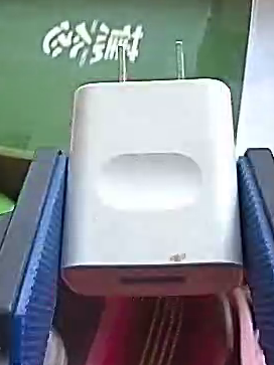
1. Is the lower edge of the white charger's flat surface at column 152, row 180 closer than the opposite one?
Yep
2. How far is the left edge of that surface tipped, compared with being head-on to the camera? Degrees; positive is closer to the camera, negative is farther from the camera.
-5
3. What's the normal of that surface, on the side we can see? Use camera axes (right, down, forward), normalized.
[-0.10, -0.44, -0.89]
